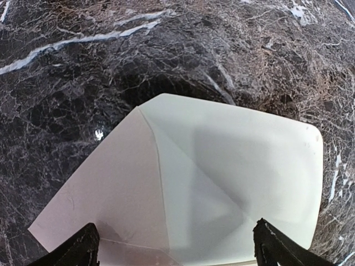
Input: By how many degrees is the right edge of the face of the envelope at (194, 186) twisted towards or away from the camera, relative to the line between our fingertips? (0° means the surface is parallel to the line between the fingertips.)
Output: 5° away from the camera
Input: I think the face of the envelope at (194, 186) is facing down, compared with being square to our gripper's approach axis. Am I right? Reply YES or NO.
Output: NO
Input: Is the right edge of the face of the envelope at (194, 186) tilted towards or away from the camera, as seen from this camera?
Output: away from the camera
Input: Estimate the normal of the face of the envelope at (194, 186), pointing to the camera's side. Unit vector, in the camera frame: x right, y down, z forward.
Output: x=0.10, y=-0.05, z=-0.99
